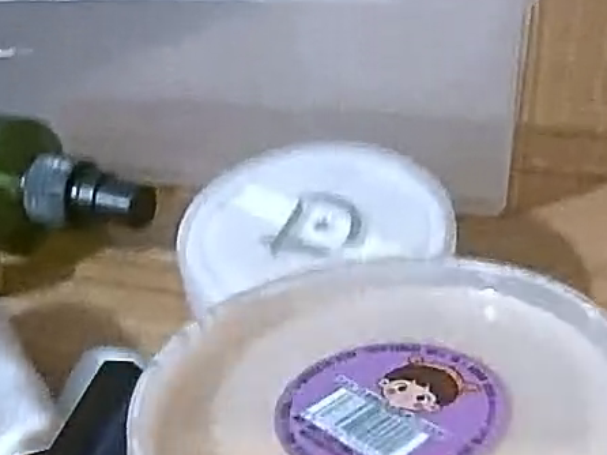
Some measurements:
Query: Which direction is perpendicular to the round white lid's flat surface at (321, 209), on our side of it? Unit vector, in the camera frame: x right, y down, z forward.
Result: (-0.11, -0.69, -0.72)
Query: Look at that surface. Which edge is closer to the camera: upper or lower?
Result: Lower.
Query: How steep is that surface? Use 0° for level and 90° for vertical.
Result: 3°.
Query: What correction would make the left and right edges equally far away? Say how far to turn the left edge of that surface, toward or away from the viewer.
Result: Turn it 8° toward the viewer.
